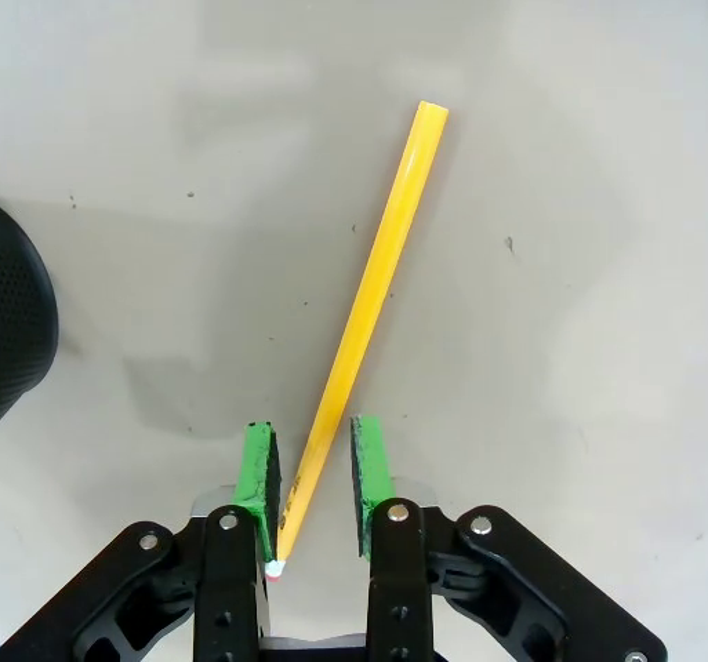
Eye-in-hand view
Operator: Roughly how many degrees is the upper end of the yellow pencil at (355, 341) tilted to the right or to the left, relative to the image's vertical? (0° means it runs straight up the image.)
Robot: 19° to the right.
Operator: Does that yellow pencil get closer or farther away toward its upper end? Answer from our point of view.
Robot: Closer.
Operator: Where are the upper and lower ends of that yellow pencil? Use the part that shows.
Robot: (433, 104) and (269, 577)
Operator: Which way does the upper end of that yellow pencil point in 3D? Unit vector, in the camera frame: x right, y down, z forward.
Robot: [0.29, -0.86, -0.41]
